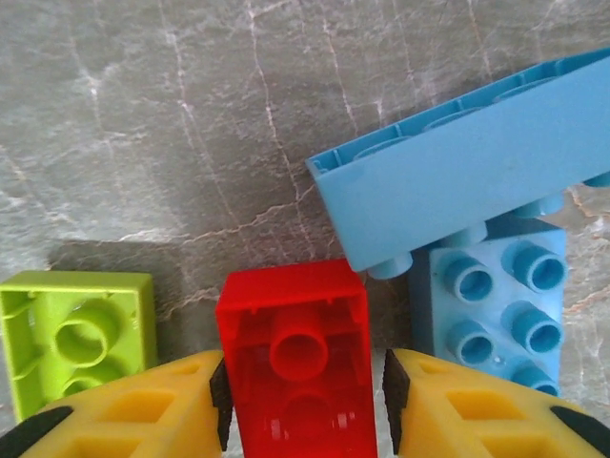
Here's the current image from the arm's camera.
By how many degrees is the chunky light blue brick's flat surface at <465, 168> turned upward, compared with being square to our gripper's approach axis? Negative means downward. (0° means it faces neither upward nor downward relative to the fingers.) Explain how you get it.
Normal (right, down, forward): x=0.06, y=0.29, z=-0.96
Fingers: x=0.01, y=-0.44, z=0.90
Result: 10
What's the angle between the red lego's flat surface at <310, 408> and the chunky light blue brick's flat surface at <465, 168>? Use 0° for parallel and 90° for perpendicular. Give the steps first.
Normal (right, down, forward): x=0.00, y=0.07, z=-1.00
Other normal: x=0.06, y=0.29, z=-0.96
Result: 13 deg.
